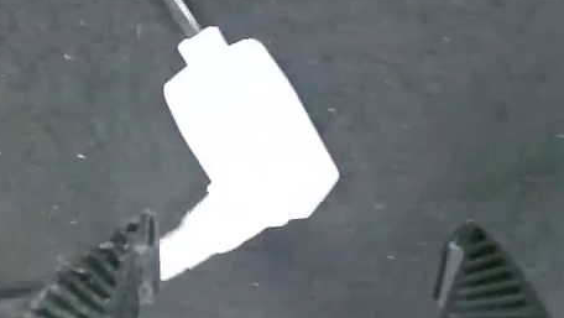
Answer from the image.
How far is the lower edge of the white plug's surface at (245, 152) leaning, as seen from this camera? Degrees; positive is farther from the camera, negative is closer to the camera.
28
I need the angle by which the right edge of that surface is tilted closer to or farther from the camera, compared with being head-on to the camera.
0°.
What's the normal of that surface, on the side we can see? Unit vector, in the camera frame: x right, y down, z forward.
x=0.05, y=0.49, z=-0.87
